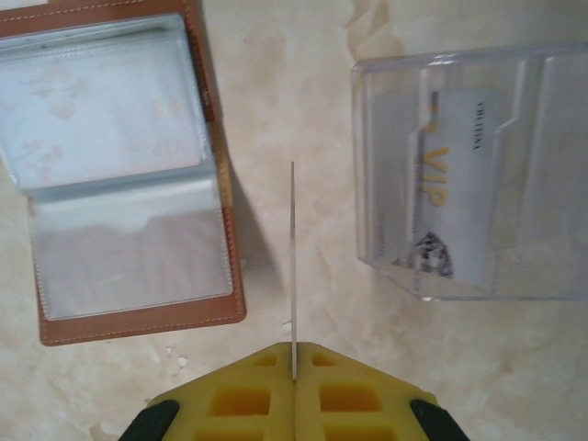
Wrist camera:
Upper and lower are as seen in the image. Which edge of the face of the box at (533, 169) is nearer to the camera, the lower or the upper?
the upper edge
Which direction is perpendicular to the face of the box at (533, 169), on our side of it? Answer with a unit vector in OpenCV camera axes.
(0.03, 0.36, -0.93)
